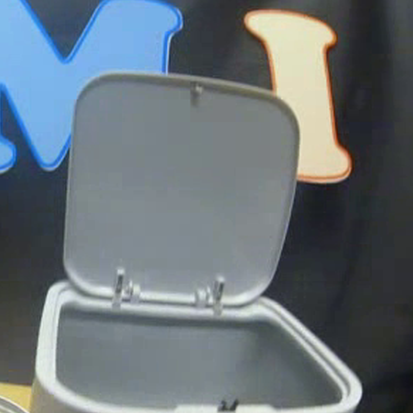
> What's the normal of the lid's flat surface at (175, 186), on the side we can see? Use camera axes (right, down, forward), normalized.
[0.35, 0.19, -0.92]
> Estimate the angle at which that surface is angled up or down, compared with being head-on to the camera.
Down by 9°
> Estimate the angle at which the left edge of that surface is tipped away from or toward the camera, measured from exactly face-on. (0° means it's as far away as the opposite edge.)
Toward by 17°
